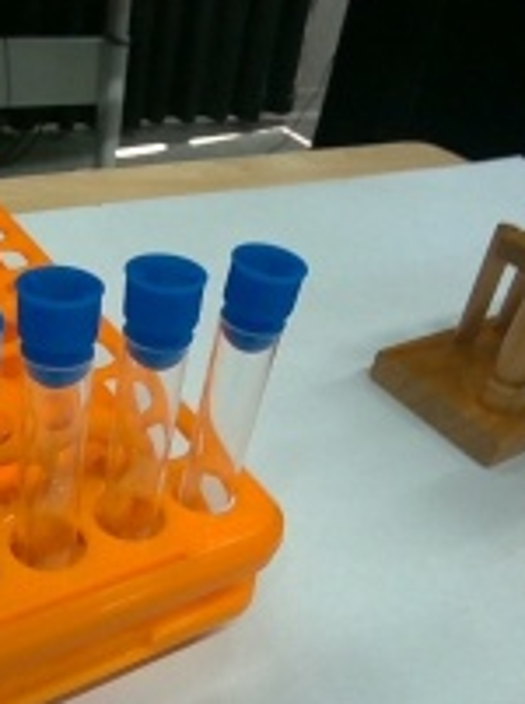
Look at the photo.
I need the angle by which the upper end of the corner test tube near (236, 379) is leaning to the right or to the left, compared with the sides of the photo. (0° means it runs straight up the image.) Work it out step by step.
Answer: Ends: upper (272, 245); lower (200, 510)
Result: right by 15°
